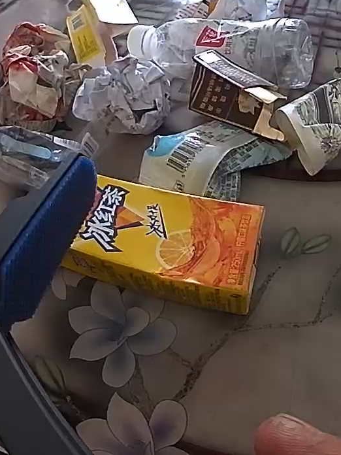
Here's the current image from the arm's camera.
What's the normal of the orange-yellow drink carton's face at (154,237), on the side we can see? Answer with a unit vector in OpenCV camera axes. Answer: [-0.11, -0.50, -0.86]
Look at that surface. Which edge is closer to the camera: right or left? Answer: Right
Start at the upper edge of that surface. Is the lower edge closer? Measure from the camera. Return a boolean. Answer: True
